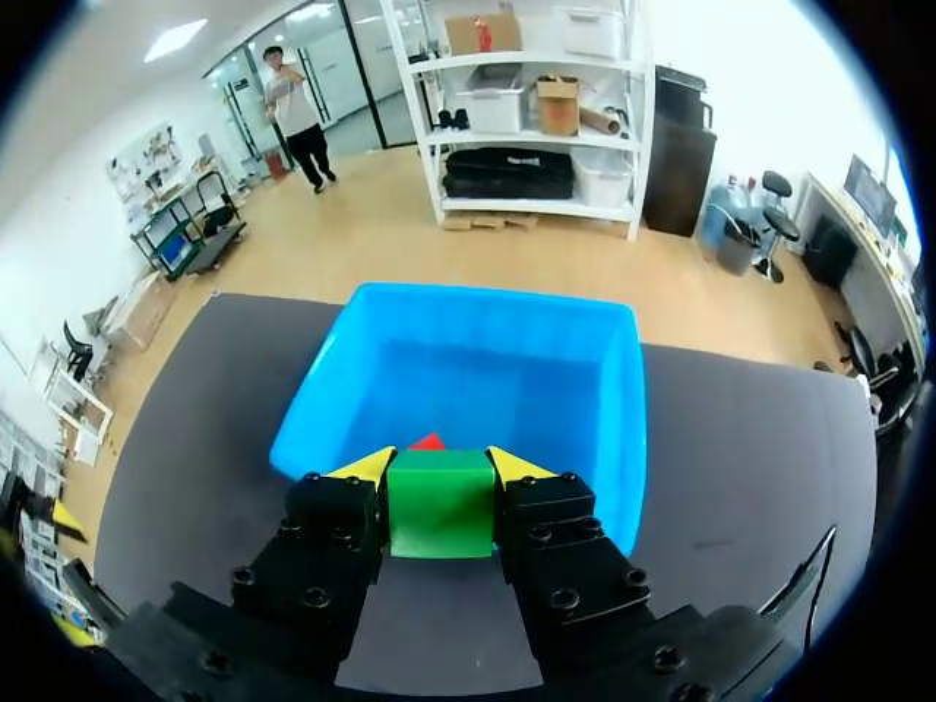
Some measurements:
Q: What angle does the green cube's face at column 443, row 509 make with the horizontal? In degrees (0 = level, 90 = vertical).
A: 28 deg
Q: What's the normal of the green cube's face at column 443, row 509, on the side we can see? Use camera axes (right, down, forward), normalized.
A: x=0.11, y=-0.18, z=-0.98
